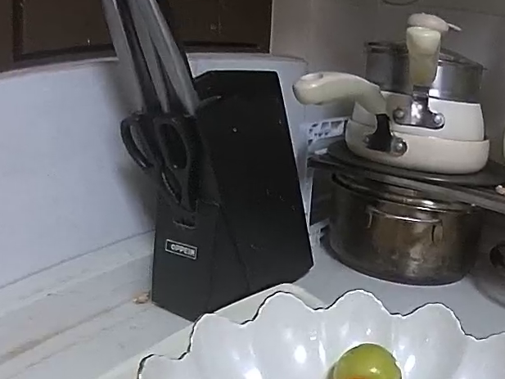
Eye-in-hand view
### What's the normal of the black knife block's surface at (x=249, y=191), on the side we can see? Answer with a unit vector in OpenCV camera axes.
x=0.74, y=0.16, z=-0.65

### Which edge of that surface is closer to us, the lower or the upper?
upper

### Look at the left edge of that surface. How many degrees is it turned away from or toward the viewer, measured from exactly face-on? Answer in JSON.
{"direction": "toward", "degrees": 49}

